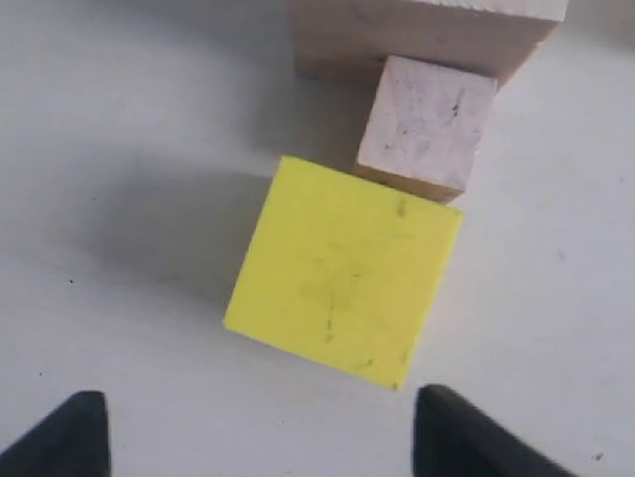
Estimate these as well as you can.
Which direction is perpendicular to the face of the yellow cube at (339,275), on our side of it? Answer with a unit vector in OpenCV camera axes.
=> x=-0.04, y=-0.07, z=-1.00
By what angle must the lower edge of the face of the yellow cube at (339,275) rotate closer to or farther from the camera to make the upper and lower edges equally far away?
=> Turn it 1° farther from the camera.
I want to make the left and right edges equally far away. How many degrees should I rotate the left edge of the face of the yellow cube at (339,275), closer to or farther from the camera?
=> 0°.
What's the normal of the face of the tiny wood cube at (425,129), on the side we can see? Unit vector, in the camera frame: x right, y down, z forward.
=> x=-0.02, y=-0.05, z=-1.00
